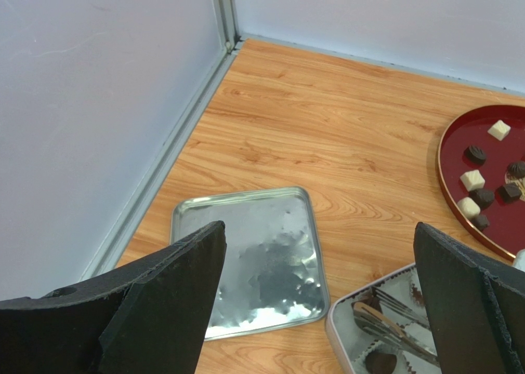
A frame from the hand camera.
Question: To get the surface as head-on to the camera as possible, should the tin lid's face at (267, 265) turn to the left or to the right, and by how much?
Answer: Turn it 5° right

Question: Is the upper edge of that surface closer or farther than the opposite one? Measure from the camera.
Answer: Farther

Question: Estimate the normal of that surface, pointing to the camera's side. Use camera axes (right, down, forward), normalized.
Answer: (-0.09, -0.53, -0.84)

